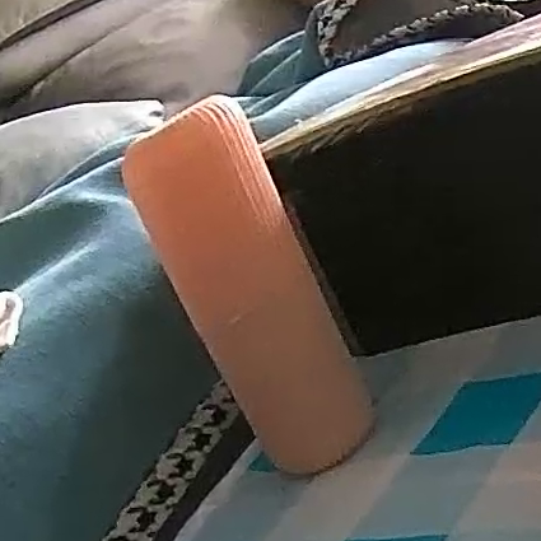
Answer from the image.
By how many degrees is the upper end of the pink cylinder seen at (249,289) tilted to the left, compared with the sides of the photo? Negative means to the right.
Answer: 25
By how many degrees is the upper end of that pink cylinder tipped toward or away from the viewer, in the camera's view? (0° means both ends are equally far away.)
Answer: toward by 14°
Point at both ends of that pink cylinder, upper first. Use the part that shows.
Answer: (174,115) and (336,463)
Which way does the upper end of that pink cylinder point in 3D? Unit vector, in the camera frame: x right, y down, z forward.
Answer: [-0.44, -0.87, -0.23]
